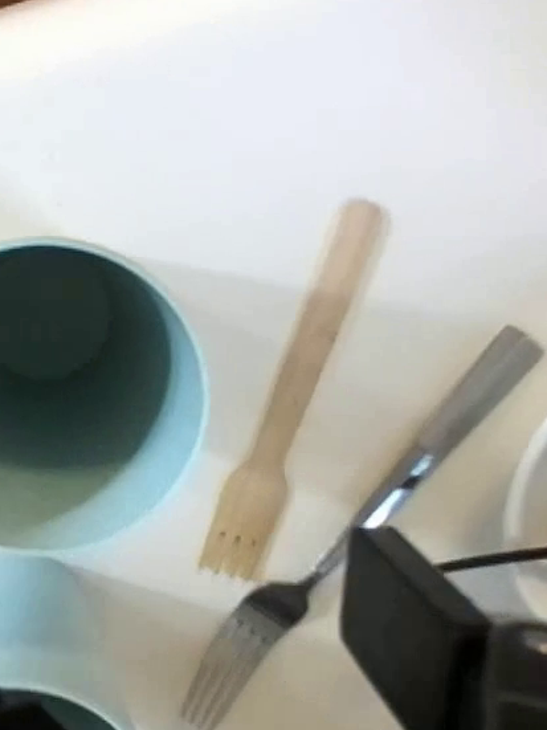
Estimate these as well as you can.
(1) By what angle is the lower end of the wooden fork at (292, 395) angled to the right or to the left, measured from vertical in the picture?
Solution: To the left by 21°
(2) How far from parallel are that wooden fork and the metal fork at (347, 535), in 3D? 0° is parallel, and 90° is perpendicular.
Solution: 20°
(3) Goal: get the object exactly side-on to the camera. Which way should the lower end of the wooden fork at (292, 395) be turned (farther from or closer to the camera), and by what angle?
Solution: Turn it closer to the camera by 13°
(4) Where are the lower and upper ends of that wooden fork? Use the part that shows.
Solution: (221, 576) and (368, 201)
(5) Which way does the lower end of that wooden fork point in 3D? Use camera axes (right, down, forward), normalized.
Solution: (-0.33, 0.92, 0.20)
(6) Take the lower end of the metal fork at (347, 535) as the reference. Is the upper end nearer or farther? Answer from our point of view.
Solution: Nearer
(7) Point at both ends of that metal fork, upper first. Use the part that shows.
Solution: (533, 340) and (178, 713)
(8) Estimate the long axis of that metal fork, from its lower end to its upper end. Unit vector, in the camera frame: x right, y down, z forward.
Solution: (0.62, -0.77, -0.10)
